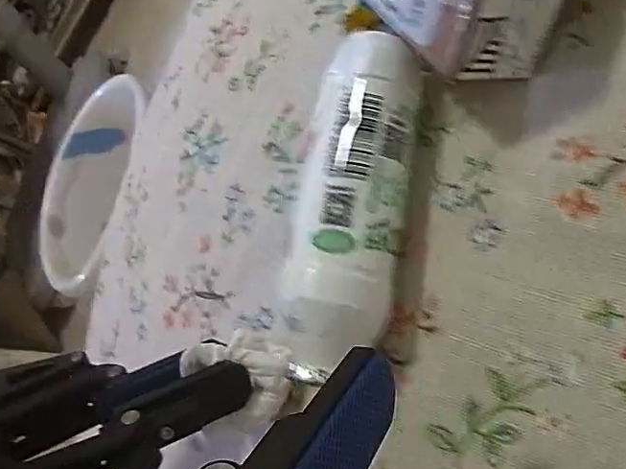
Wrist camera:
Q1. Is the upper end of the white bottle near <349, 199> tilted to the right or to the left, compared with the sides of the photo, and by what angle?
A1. To the right by 9 degrees

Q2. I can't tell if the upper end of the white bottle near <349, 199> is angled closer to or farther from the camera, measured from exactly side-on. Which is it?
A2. Farther from the camera

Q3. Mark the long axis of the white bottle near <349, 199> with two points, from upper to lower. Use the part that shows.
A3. <384, 32> and <329, 369>

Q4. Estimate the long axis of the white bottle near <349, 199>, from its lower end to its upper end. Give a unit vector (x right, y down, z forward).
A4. [0.16, -0.97, 0.15]

